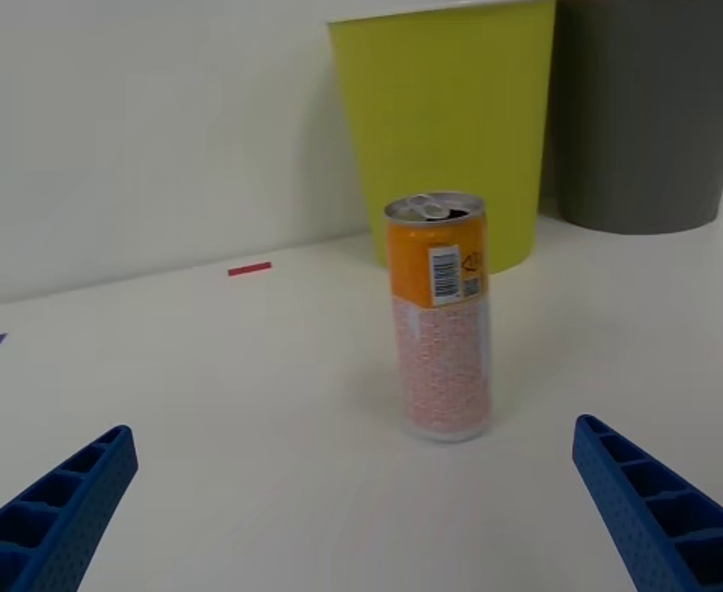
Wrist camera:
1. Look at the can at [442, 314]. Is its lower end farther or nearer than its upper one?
farther
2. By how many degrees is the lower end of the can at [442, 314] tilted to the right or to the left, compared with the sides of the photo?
to the right by 5 degrees
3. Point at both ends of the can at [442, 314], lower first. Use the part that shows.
[453, 440] and [431, 193]
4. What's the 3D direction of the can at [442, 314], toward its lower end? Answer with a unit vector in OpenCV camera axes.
[0.13, 0.90, 0.42]
